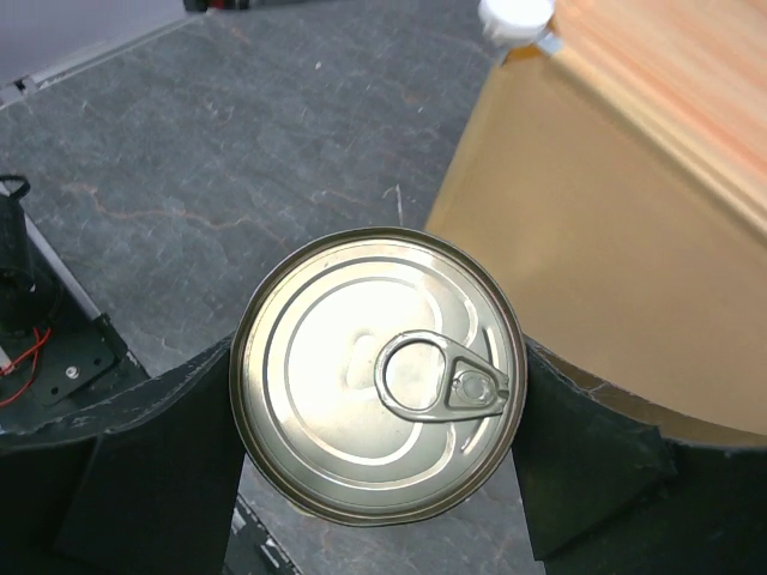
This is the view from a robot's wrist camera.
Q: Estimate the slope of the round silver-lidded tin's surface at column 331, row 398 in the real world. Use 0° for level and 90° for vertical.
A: 10 degrees
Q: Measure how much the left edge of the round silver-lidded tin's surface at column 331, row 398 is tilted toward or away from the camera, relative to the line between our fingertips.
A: 0 degrees
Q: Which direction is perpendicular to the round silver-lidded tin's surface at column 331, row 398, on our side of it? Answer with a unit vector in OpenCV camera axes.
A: [0.00, -0.29, -0.96]
